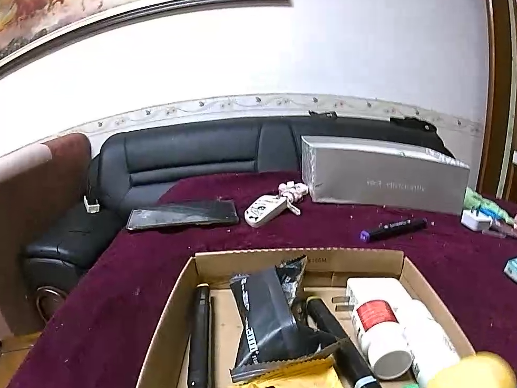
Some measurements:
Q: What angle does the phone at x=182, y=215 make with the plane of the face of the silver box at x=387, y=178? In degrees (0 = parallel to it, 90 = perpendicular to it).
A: 14 deg.
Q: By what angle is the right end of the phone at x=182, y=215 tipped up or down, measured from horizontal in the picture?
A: Up by 5 deg.
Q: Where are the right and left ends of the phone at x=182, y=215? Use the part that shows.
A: x=238, y=212 and x=125, y=221
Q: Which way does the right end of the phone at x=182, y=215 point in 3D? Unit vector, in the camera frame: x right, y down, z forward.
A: x=0.97, y=-0.01, z=0.23
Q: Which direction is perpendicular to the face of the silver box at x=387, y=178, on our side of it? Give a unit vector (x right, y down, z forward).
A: x=-0.02, y=0.29, z=-0.96
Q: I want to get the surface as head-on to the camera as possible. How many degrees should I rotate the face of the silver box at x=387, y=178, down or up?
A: Turn it up by 16 deg.
